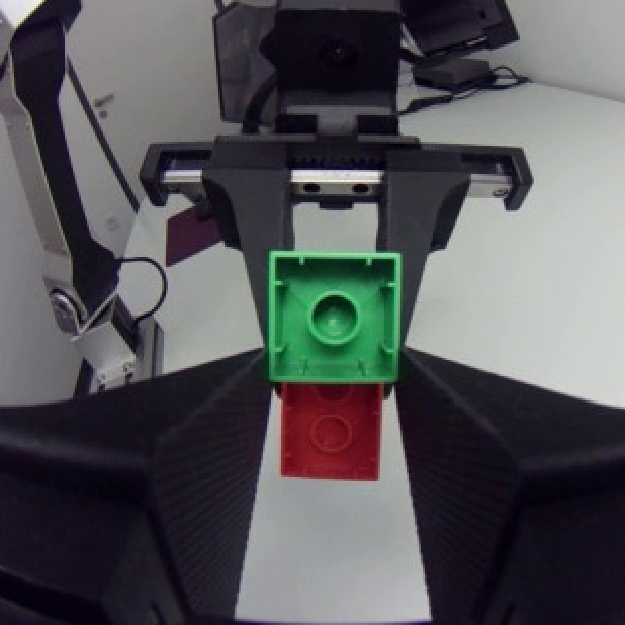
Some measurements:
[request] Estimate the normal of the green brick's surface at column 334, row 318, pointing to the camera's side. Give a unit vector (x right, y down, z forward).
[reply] (-0.03, 0.07, -1.00)
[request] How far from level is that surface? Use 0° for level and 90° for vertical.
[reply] 58°
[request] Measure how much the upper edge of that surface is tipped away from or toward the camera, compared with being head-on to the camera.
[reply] Toward the camera by 5°
